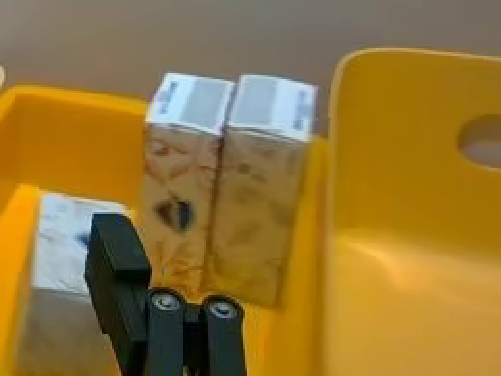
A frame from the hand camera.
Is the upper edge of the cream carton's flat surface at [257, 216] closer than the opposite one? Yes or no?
yes
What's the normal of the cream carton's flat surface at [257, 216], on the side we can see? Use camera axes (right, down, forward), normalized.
x=-0.11, y=0.53, z=-0.84
